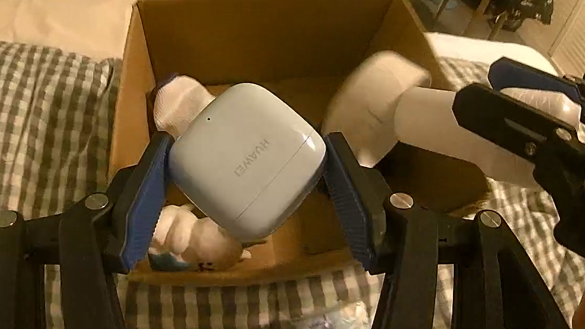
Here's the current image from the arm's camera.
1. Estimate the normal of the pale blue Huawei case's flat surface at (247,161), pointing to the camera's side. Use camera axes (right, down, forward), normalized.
x=0.14, y=-0.14, z=-0.98
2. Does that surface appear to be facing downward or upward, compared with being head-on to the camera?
upward
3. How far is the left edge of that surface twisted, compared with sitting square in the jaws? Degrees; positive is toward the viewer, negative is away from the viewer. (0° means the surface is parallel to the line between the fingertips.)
0
